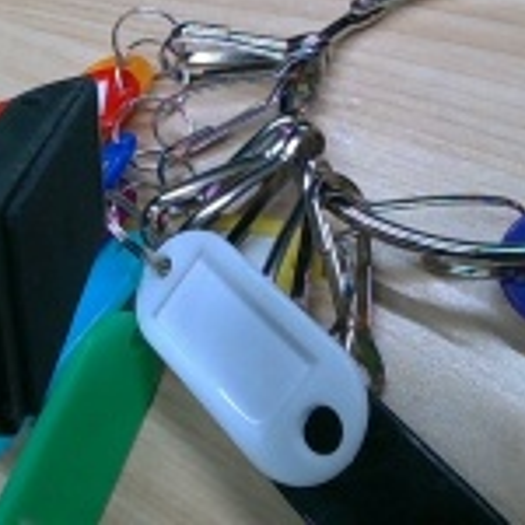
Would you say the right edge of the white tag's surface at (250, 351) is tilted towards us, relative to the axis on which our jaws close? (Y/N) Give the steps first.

Normal (right, down, forward): x=-0.38, y=-0.29, z=-0.88
Line between the fingertips: x=1.00, y=0.00, z=0.01
Result: Y

